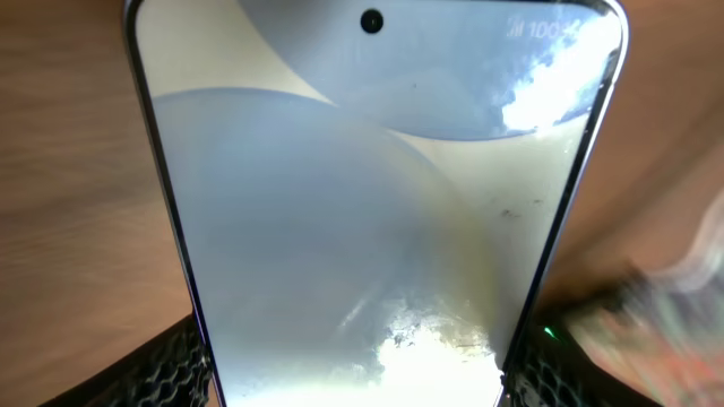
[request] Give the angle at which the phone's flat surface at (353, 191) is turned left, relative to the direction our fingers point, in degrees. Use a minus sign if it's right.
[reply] 2
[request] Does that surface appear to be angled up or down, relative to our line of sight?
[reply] down
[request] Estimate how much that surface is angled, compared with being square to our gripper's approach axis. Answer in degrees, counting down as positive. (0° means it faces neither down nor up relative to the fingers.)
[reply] 3
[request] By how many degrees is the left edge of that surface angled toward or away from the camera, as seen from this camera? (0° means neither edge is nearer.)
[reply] 4 degrees away from the camera
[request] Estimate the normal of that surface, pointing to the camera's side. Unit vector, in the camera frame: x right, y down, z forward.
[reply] (-0.04, 0.48, -0.88)
